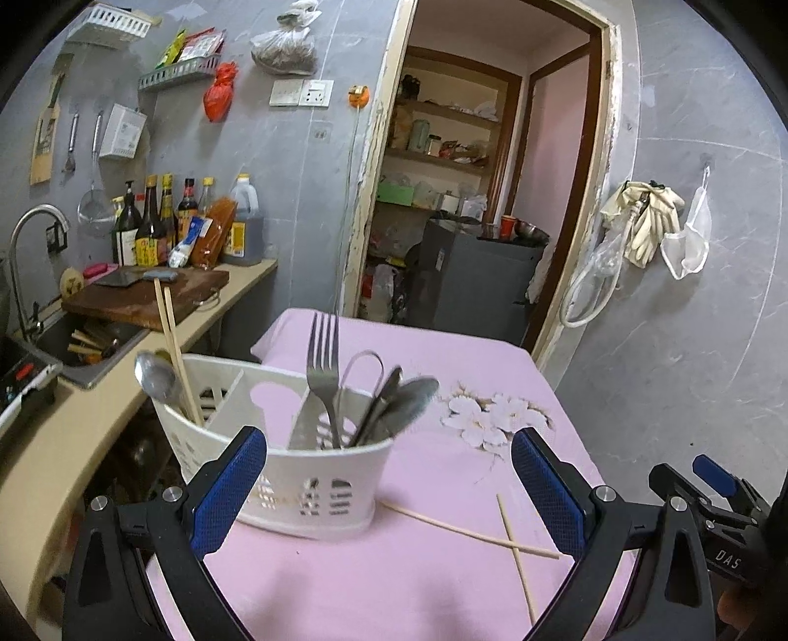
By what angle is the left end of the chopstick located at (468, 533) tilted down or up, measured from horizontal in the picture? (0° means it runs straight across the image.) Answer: 17° up.
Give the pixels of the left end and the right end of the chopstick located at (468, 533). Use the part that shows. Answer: (377, 500) and (560, 555)
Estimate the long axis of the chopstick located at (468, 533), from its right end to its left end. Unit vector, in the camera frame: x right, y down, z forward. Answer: [-0.92, -0.28, 0.28]
